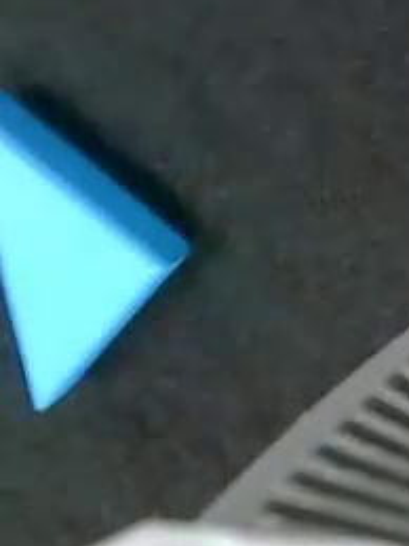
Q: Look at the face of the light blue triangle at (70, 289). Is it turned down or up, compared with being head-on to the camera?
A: down
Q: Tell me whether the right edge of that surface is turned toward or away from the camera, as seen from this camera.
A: toward the camera
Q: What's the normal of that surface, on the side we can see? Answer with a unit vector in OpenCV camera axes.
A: [-0.49, 0.37, -0.79]
